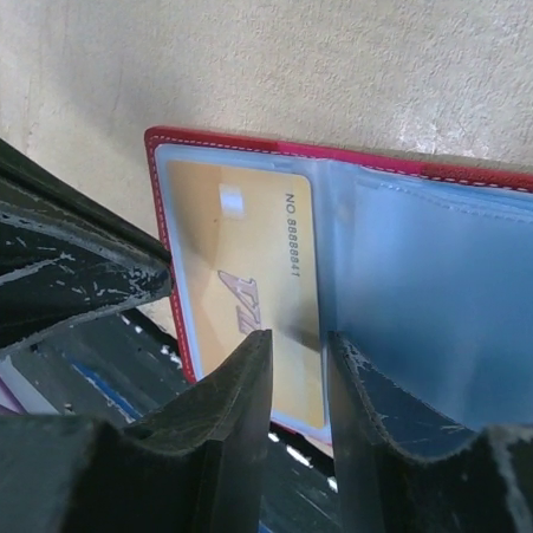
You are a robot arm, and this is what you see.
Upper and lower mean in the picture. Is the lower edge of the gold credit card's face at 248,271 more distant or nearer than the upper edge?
more distant
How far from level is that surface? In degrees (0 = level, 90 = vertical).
2 deg
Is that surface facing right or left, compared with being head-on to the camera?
left
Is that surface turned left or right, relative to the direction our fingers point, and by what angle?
left by 37 deg
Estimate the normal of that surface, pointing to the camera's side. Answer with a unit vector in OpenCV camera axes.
[-0.63, 0.37, -0.68]
